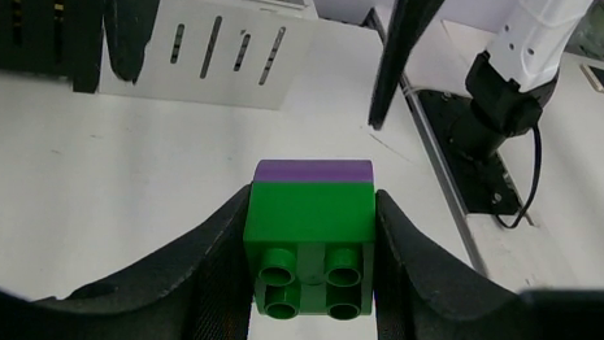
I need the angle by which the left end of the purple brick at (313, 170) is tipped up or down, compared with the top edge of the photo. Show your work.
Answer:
Ends: left (254, 170); right (372, 170)
Result: 0 deg
